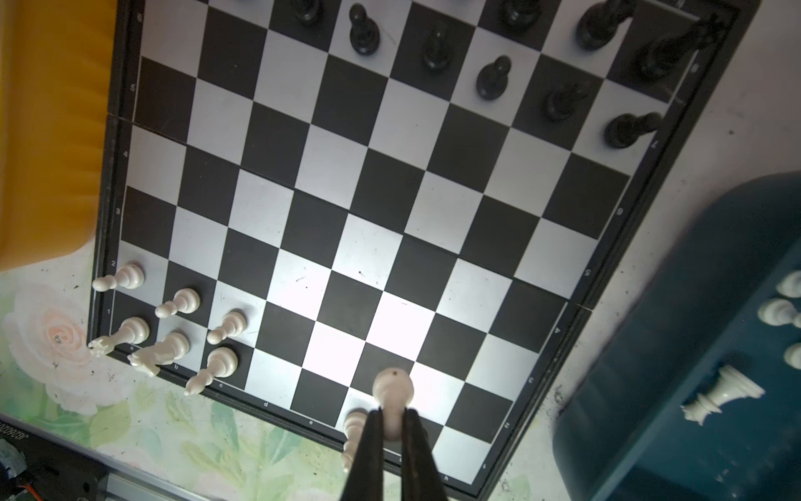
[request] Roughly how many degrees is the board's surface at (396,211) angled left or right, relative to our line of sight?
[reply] 4 degrees left
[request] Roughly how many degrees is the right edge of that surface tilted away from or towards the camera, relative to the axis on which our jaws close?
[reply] 6 degrees towards
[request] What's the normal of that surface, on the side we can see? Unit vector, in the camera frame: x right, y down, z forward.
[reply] [-0.06, 0.17, -0.98]
